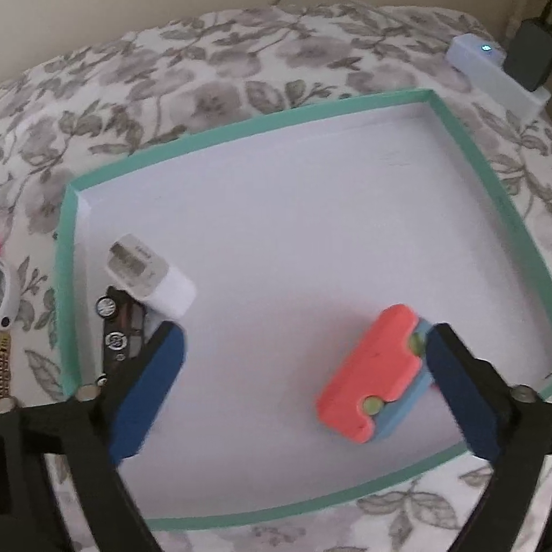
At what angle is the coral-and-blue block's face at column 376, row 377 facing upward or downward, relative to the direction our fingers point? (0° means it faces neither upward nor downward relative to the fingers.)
Upward by 29 deg.
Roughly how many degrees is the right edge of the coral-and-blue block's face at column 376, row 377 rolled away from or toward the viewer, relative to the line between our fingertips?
Toward the viewer by 6 deg.
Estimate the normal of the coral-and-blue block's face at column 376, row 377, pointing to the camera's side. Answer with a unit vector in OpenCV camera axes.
[-0.18, -0.12, -0.98]
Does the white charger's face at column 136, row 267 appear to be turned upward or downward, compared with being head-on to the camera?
Upward.
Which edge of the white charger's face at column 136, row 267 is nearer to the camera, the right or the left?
The right edge.
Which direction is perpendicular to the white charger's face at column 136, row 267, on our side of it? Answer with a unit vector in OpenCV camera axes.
[-0.11, -0.30, -0.95]
